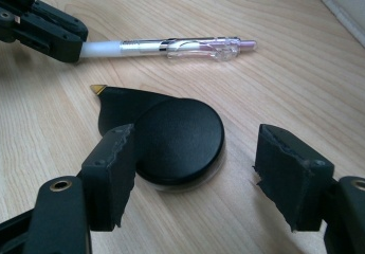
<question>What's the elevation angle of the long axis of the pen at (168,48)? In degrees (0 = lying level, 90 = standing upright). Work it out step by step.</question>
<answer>Ends: right (256,47); left (80,50)
Axis, left to right (right, down, forward): (0.98, 0.06, -0.19)
Up: (-0.18, -0.54, -0.82)
Result: 3°</answer>
